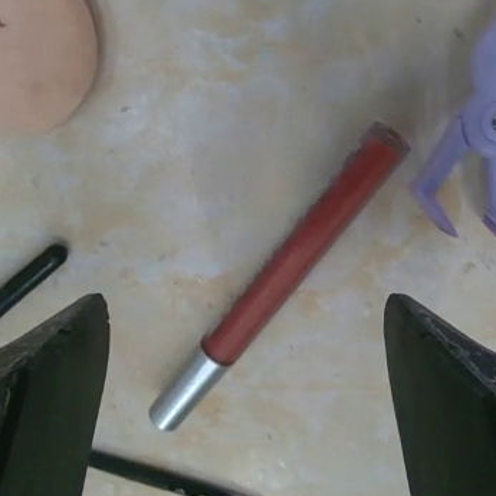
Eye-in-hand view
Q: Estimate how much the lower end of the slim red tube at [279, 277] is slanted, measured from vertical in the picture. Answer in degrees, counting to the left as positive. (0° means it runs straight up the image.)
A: 39
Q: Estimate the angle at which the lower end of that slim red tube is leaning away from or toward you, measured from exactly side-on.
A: 33 degrees away from me
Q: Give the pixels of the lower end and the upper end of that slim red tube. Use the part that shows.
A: [158, 426] and [396, 132]
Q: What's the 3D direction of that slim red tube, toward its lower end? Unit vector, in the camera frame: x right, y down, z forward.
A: [-0.52, 0.70, 0.49]
